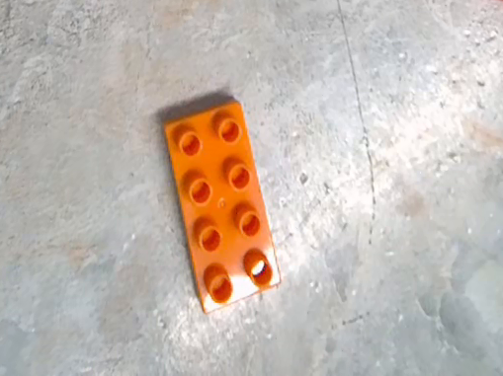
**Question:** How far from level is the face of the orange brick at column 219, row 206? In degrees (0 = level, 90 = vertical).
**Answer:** 1°

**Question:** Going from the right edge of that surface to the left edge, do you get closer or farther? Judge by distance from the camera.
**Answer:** closer

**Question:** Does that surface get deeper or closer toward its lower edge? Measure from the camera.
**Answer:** deeper

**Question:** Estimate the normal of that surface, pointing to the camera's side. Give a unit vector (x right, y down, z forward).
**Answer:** [0.24, 0.28, -0.93]

